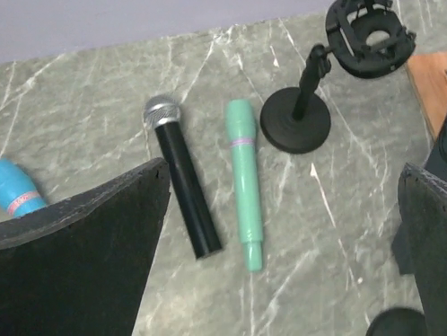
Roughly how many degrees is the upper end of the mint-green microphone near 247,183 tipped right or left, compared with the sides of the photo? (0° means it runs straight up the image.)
left by 4°
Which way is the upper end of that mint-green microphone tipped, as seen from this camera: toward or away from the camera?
away
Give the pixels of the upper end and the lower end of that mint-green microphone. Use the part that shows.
241,99 and 253,272
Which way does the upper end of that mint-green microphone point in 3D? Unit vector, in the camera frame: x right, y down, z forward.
x=-0.06, y=-0.97, z=0.25
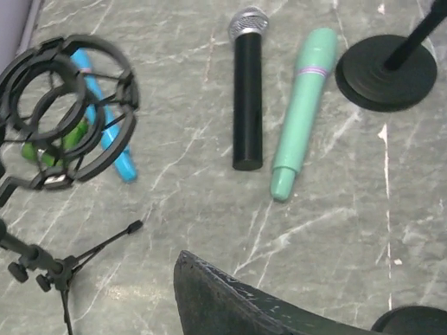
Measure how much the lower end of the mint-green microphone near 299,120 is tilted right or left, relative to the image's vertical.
left by 15°
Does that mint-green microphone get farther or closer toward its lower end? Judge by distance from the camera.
closer
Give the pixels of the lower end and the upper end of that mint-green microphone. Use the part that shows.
277,201 and 324,28
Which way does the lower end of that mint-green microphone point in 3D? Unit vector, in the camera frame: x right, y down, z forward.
x=-0.24, y=0.90, z=-0.36
